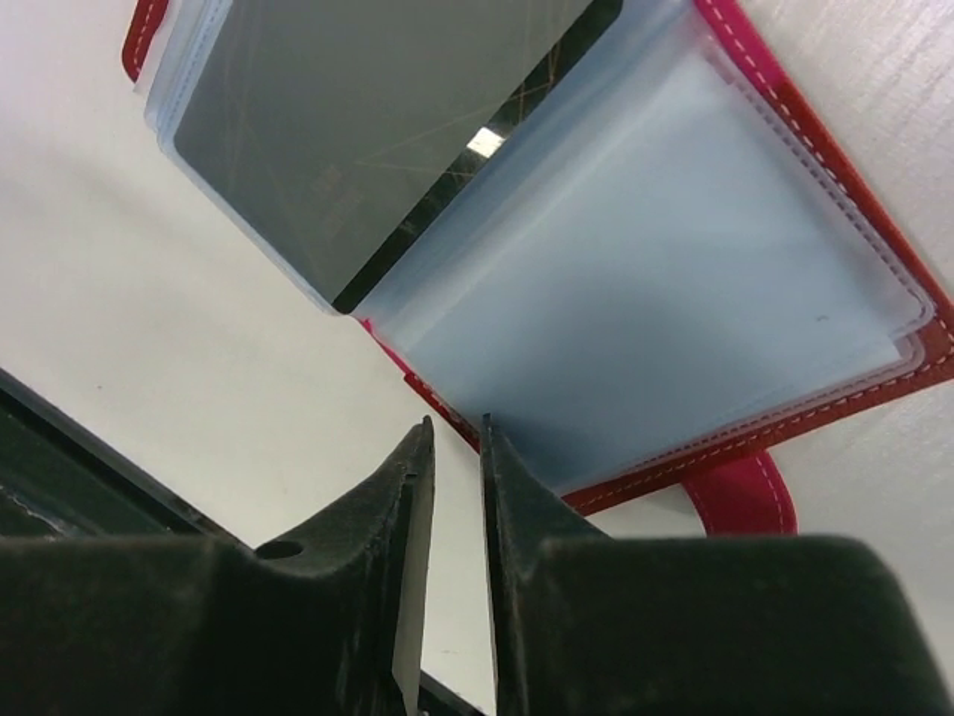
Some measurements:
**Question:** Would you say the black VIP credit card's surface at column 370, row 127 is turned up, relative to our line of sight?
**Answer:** No.

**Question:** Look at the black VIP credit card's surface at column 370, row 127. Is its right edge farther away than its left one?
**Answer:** No.

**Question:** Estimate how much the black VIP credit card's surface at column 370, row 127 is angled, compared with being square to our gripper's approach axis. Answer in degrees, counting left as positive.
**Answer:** 21

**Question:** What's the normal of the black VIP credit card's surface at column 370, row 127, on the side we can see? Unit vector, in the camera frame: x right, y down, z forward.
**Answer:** (-0.35, 0.49, -0.80)

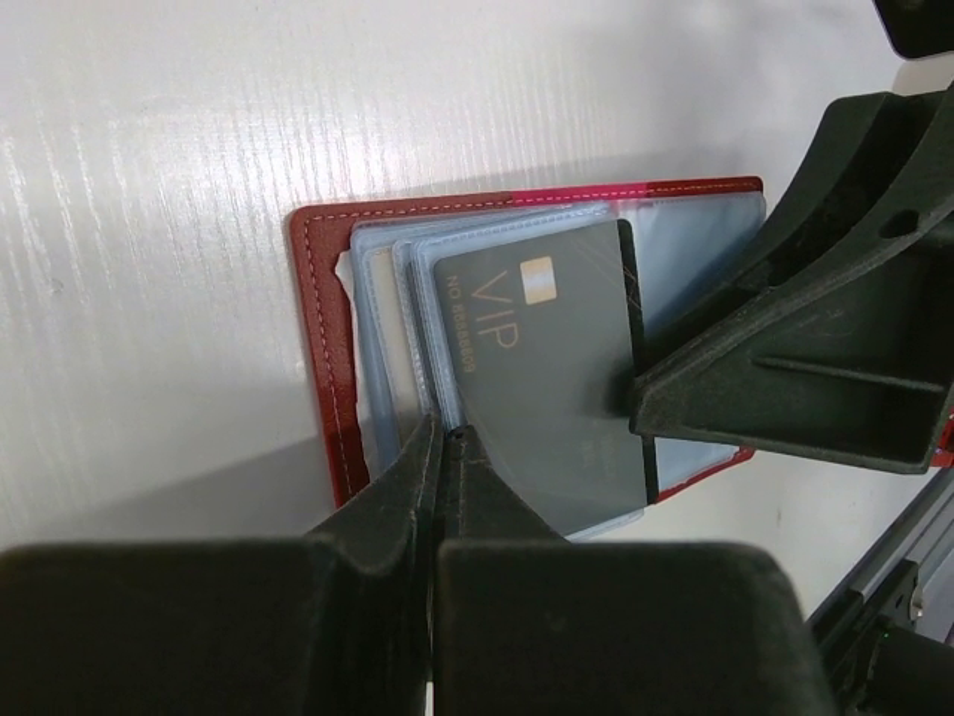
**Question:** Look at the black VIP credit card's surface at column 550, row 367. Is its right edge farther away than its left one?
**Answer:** Yes.

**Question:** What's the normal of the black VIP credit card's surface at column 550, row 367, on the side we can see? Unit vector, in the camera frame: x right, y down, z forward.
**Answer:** (0.41, 0.13, -0.90)

